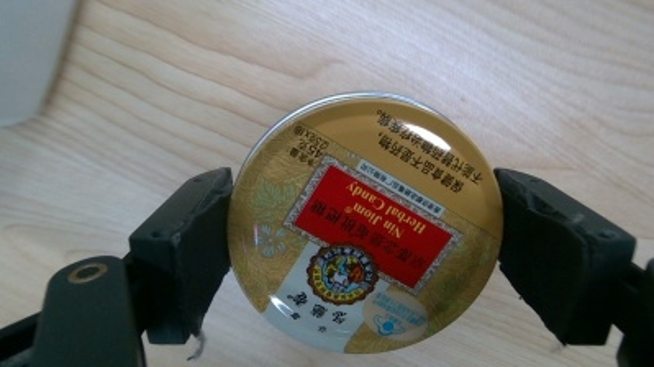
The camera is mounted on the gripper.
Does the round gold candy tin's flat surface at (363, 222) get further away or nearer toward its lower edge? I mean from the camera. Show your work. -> Normal (right, down, forward): x=0.01, y=0.29, z=-0.96
Result: Further away.
